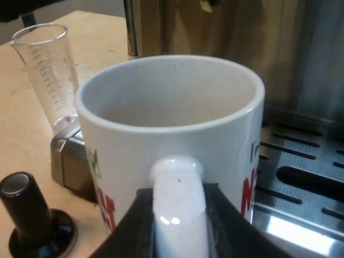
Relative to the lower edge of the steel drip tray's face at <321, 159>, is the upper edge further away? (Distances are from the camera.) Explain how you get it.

Normal (right, down, forward): [-0.06, -0.80, -0.60]
Result: Yep.

